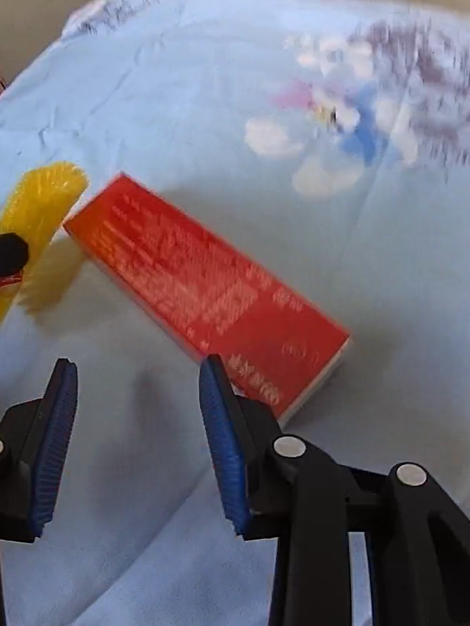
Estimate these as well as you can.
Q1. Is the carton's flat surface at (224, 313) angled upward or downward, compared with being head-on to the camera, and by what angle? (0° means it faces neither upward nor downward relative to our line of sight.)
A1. 25° up

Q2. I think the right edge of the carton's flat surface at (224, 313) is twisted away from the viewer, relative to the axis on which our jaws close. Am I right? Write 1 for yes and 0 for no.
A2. 0

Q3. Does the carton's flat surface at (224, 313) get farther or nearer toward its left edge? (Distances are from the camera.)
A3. Farther

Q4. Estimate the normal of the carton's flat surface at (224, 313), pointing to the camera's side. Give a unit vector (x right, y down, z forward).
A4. (-0.15, -0.42, -0.90)

